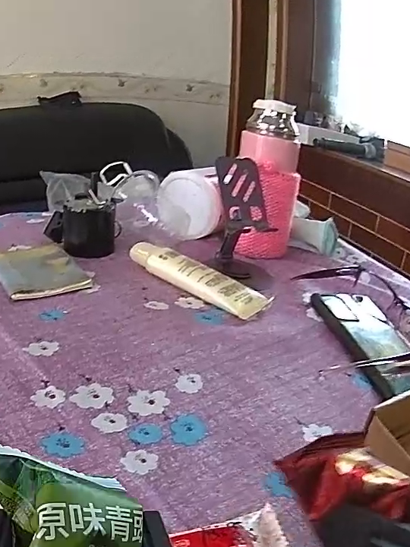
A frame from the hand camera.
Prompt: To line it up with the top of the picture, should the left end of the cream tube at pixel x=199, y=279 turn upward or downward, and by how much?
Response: Turn it 26° downward.

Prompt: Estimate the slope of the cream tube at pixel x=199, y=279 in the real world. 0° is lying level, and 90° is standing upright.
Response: 4°.

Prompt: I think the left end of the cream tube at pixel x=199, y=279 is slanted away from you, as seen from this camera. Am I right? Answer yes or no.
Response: Yes.

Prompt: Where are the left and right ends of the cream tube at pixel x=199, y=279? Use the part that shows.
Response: x=131, y=247 and x=265, y=314

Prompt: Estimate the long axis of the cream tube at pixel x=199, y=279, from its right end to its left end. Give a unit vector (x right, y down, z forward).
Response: (-0.81, -0.39, 0.43)

